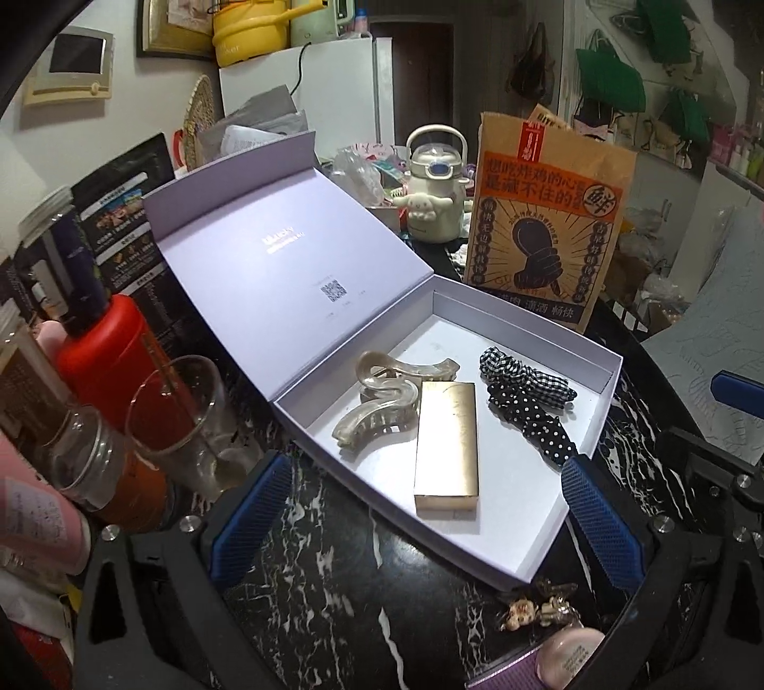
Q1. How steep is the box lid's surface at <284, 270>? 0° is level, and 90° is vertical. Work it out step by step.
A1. Normal (right, down, forward): x=0.28, y=-0.43, z=-0.86
Up: x=-0.08, y=-0.70, z=-0.71
Result: 27 degrees.

